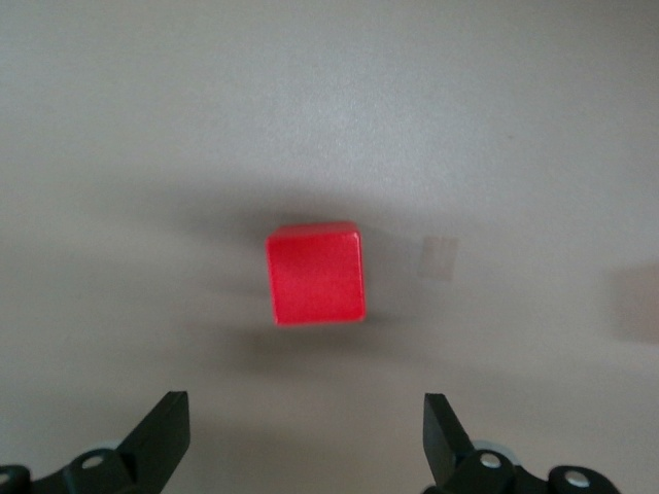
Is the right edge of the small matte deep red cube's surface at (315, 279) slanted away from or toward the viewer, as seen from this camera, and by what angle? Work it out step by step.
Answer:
Normal (right, down, forward): (-0.02, 0.20, -0.98)
Result: 3° toward.
